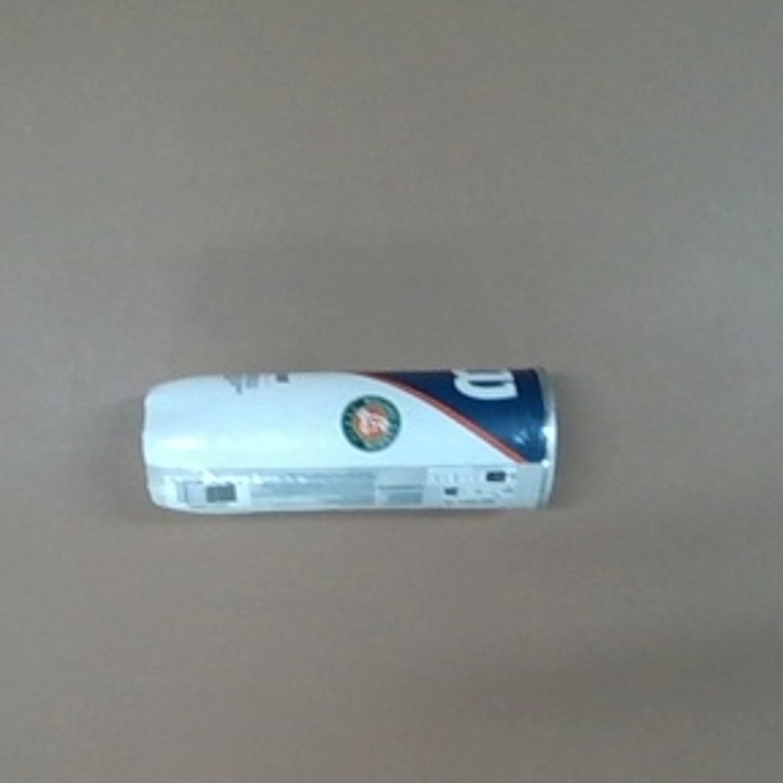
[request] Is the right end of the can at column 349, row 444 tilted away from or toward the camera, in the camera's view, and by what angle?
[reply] 0 degrees
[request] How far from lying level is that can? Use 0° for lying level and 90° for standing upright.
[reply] 1 degree
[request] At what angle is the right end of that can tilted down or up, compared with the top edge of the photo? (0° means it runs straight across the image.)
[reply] Up by 1 degree
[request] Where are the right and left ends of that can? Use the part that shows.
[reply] column 555, row 441 and column 146, row 447
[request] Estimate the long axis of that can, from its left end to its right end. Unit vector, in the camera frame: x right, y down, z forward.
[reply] [1.00, -0.01, 0.05]
